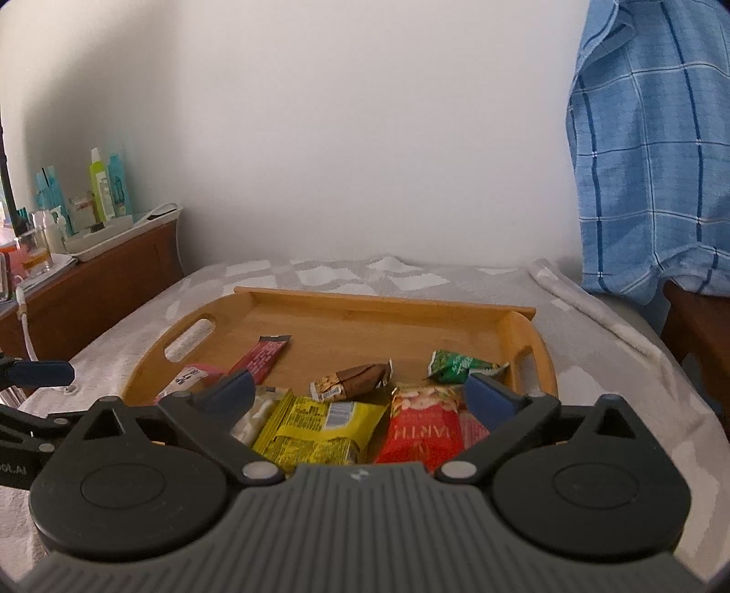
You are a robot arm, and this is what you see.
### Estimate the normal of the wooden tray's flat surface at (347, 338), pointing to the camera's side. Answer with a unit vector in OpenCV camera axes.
(-0.06, -0.88, -0.47)

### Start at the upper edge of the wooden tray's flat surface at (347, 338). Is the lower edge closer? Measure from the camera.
yes

